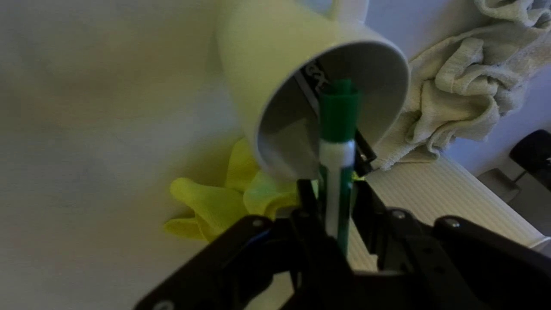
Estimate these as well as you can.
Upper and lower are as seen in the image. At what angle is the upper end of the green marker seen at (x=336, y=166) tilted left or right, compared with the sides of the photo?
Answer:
1 degree right.
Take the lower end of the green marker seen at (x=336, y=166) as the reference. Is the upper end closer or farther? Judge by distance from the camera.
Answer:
Closer.
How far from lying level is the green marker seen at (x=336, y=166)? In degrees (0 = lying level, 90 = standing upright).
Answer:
21 degrees.
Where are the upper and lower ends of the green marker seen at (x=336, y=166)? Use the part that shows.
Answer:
(x=337, y=80) and (x=334, y=254)
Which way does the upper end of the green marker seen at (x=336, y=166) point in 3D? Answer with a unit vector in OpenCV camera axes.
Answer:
[-0.07, -0.90, -0.44]
